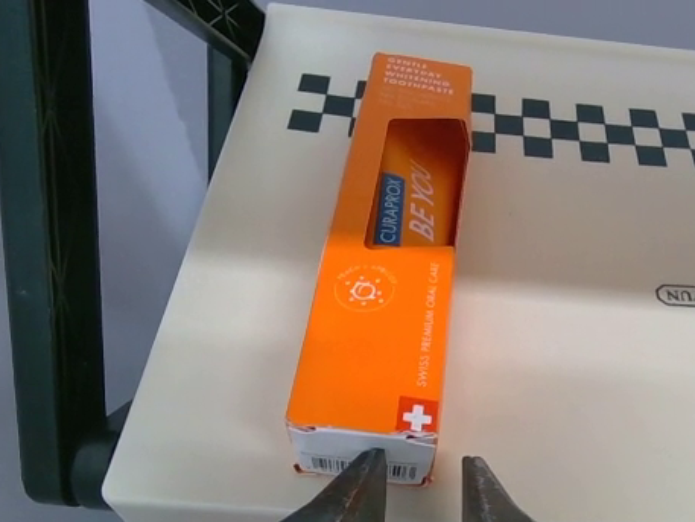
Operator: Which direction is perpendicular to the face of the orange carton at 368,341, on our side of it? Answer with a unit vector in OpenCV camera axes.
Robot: (-0.03, -0.65, -0.76)
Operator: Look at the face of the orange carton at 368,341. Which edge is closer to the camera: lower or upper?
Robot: Lower
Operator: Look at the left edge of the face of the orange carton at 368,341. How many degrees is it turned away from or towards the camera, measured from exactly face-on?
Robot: 1 deg away
